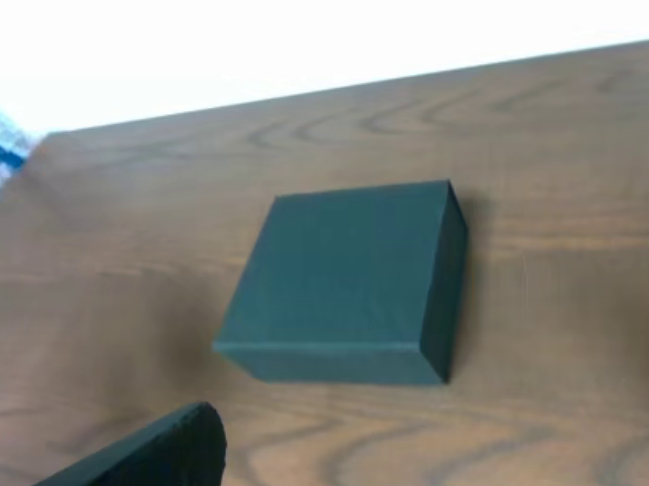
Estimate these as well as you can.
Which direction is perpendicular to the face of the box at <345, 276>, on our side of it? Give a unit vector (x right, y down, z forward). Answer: x=-0.46, y=-0.58, z=-0.67
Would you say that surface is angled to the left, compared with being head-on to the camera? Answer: yes
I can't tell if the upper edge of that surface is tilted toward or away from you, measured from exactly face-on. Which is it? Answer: away from me
